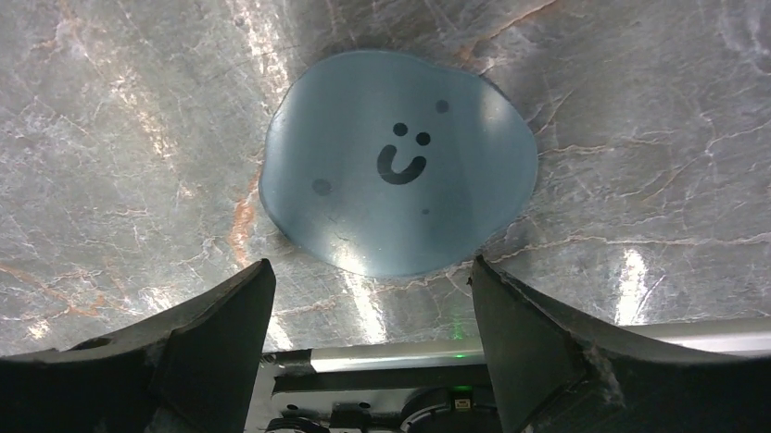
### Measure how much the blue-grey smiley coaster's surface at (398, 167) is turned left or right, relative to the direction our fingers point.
6 degrees left.

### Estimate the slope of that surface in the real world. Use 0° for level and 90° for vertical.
0 degrees.

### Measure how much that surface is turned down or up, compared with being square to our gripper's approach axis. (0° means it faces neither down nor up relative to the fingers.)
13 degrees up.

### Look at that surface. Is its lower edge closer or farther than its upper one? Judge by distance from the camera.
Farther.

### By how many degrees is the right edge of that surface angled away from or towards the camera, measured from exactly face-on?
4 degrees towards.

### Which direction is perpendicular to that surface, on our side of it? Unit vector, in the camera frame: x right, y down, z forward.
(-0.09, 0.59, -0.80)

